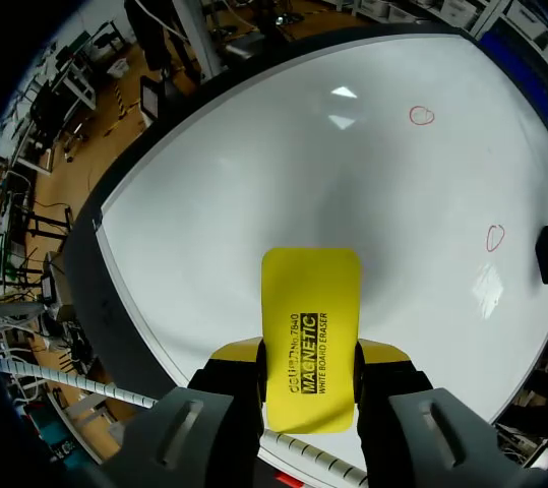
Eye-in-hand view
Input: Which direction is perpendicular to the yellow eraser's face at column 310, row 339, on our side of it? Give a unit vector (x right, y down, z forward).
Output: (-0.14, -0.18, -0.97)
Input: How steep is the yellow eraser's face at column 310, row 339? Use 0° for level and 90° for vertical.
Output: 4°
